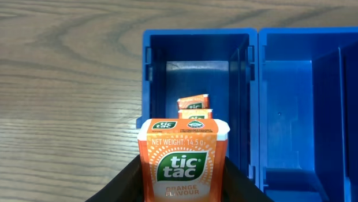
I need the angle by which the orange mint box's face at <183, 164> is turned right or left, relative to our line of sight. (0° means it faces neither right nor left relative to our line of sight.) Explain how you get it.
Normal (right, down, forward): [0.00, 0.25, -0.97]
Result: Right by 1°.
